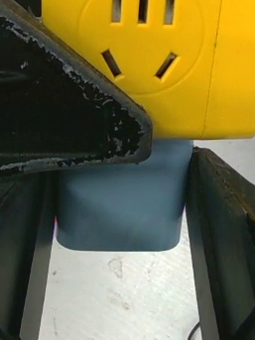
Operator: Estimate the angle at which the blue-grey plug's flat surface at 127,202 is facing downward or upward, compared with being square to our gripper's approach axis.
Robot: 29 degrees upward
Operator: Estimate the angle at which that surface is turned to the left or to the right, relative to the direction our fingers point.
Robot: 4 degrees to the right
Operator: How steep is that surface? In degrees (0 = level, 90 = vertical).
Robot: 41 degrees
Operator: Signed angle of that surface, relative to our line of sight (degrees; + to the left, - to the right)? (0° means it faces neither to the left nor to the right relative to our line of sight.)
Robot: -5
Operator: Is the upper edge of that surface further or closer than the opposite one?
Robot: Closer
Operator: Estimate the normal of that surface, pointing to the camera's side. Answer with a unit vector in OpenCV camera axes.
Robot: x=0.07, y=0.50, z=-0.87
